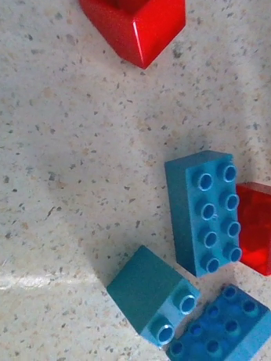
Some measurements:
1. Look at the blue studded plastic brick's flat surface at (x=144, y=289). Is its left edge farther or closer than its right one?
farther
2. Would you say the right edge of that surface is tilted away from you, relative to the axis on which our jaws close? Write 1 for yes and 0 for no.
0
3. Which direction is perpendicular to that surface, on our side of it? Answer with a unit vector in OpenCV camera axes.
[-0.61, -0.62, -0.49]
